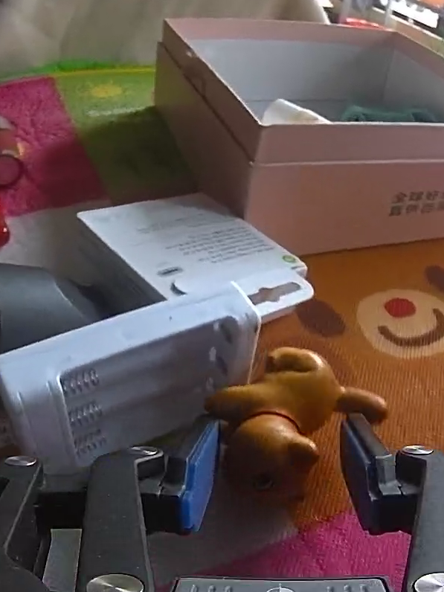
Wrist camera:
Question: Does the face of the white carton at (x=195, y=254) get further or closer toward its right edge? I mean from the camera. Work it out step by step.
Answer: Normal (right, down, forward): x=0.20, y=-0.82, z=-0.53
Result: Further.

